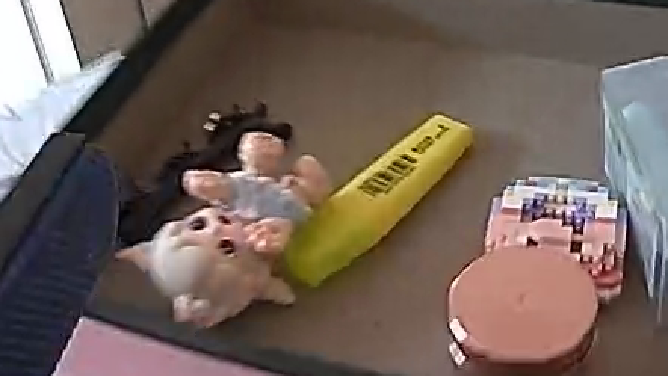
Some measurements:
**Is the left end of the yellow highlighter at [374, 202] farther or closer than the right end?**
closer

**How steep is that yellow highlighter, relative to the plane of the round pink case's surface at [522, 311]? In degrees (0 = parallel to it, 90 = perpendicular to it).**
5°

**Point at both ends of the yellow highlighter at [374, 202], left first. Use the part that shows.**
[282, 280] and [464, 121]

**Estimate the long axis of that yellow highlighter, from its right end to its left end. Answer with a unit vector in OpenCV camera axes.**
[-0.65, 0.54, -0.53]

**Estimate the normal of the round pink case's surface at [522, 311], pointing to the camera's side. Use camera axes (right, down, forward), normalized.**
[-0.12, -0.69, -0.72]

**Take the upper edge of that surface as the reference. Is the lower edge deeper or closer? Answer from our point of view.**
closer

